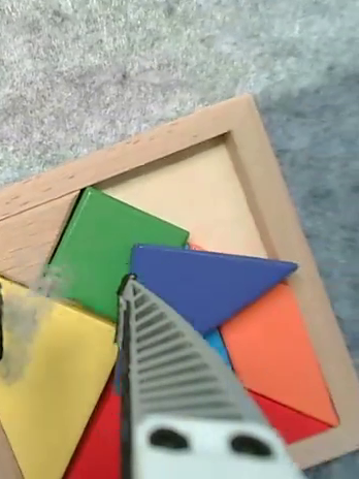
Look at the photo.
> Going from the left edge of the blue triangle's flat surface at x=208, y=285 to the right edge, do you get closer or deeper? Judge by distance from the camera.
deeper
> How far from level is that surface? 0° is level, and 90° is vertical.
7°
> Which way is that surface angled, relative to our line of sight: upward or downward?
downward
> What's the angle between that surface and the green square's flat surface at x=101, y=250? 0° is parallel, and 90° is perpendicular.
7°
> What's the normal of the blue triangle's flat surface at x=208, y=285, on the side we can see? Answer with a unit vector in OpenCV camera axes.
(0.20, 0.17, -0.97)
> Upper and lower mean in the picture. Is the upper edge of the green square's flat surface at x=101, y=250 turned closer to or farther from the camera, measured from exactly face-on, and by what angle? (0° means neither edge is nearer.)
closer to the camera by 6°
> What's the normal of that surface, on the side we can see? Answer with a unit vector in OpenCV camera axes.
(0.27, 0.07, -0.96)
